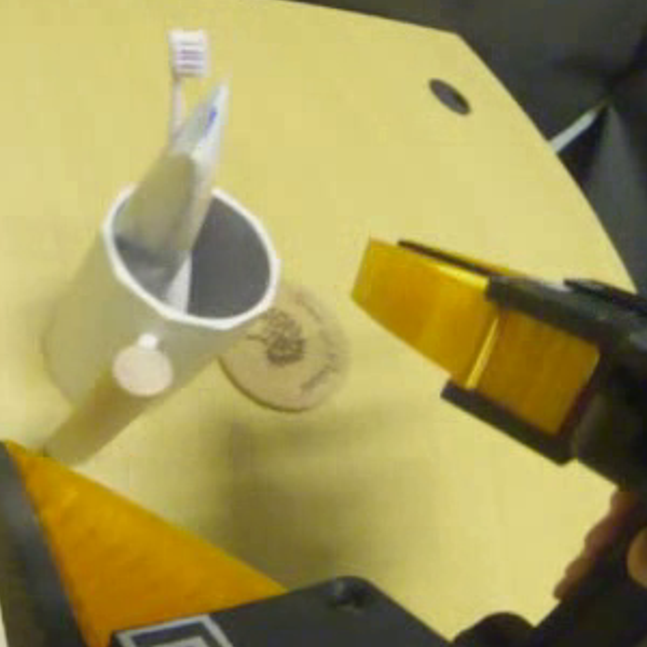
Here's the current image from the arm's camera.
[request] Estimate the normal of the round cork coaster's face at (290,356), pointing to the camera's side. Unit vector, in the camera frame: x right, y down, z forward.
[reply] (0.56, -0.48, -0.67)
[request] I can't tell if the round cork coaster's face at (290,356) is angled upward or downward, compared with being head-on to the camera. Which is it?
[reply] up
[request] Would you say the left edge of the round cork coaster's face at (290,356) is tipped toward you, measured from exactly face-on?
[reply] yep
